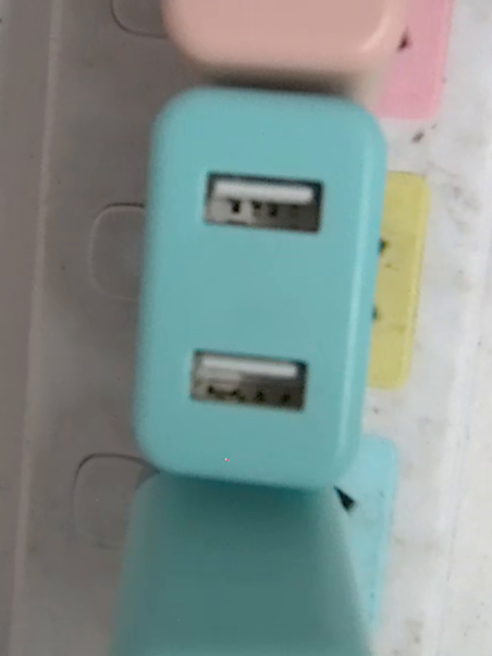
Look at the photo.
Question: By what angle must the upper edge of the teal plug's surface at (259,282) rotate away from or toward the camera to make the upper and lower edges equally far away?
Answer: Turn it away from the camera by 5°.

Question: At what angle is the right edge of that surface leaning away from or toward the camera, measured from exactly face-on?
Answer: Toward by 2°.

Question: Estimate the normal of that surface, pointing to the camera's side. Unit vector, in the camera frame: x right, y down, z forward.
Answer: [-0.05, 0.15, -0.99]

